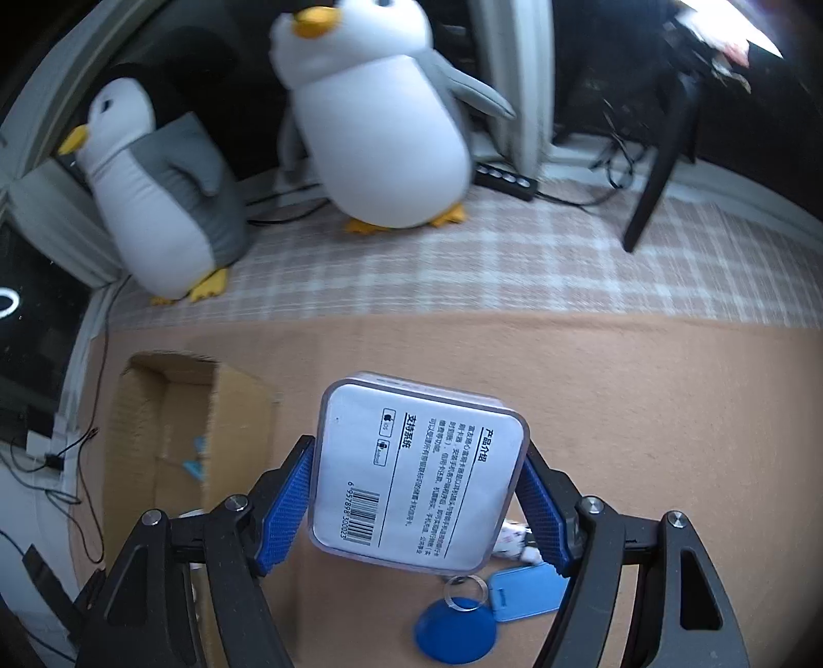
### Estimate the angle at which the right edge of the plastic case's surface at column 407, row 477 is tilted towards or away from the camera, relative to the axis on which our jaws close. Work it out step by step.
Normal (right, down, forward): (-0.06, -0.06, -1.00)
Line between the fingertips: (1.00, 0.00, 0.00)
Result: 4° towards the camera.

